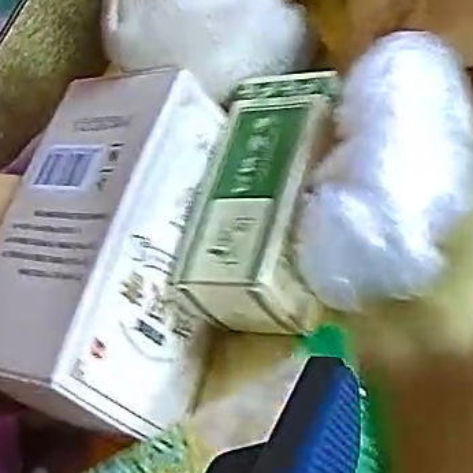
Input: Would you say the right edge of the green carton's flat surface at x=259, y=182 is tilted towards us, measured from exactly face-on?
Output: yep
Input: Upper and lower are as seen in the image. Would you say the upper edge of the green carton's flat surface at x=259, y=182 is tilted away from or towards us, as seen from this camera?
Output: away from us
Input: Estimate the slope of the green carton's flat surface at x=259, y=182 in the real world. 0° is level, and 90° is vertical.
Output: 5 degrees
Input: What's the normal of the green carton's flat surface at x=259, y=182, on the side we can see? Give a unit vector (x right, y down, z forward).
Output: x=-0.48, y=-0.50, z=-0.72
